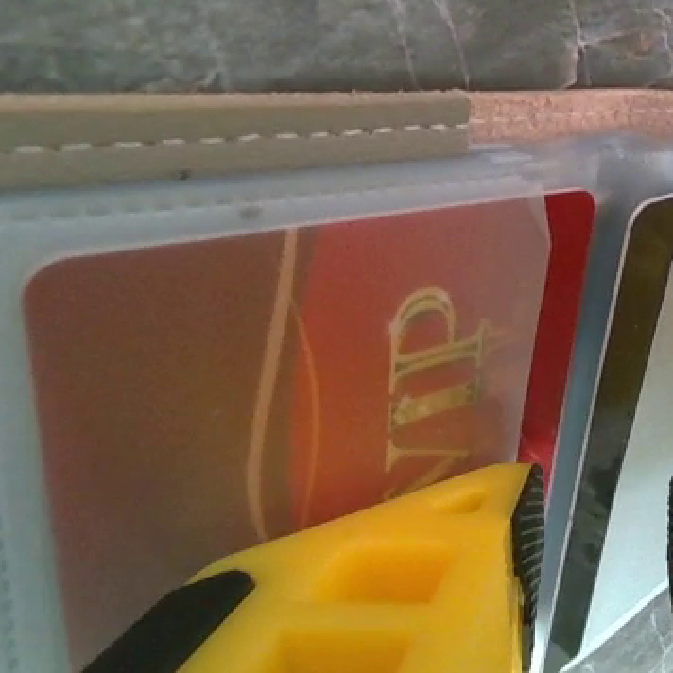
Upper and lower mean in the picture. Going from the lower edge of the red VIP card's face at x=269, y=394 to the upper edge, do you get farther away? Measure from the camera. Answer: no
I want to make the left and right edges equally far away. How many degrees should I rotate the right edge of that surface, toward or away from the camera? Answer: turn it 24° toward the camera
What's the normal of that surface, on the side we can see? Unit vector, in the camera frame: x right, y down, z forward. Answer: [0.42, 0.45, -0.79]
